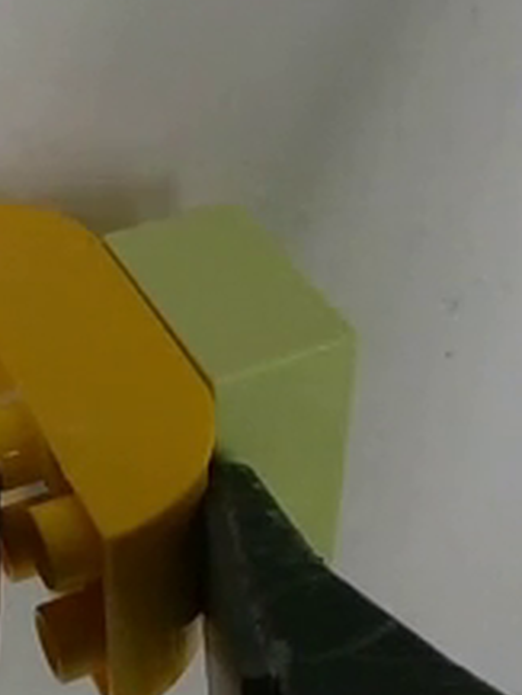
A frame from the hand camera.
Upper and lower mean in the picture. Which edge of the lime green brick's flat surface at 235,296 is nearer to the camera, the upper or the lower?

The lower edge.

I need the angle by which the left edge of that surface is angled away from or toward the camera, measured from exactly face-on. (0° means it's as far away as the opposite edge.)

Toward the camera by 4°.

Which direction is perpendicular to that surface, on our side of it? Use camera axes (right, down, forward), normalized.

[0.05, -0.78, -0.63]

